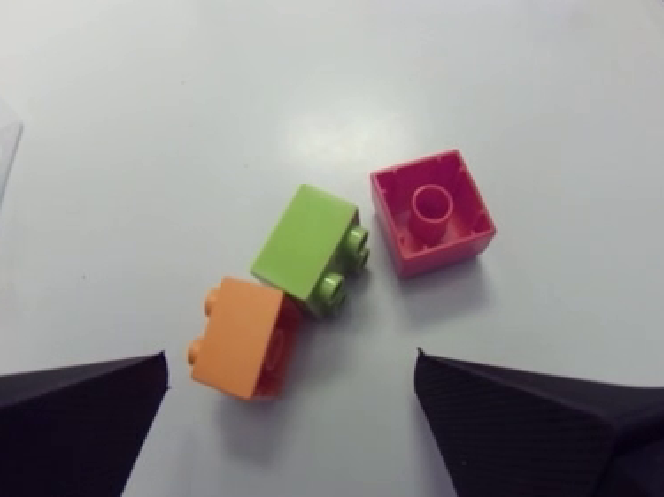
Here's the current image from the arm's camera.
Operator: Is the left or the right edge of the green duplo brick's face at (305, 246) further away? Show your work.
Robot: Normal (right, down, forward): [-0.10, -0.34, -0.93]
Result: left
